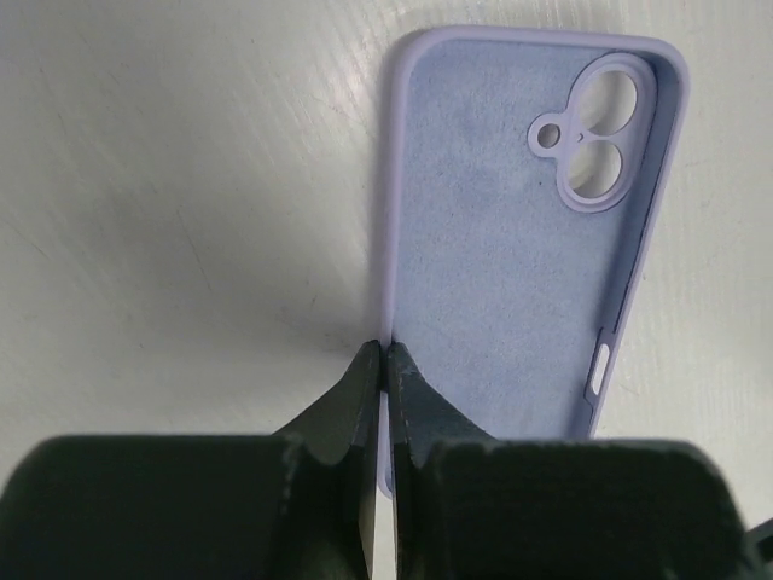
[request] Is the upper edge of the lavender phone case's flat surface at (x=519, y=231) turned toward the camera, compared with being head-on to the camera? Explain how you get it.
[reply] Normal (right, down, forward): x=0.20, y=0.41, z=-0.89
Result: yep
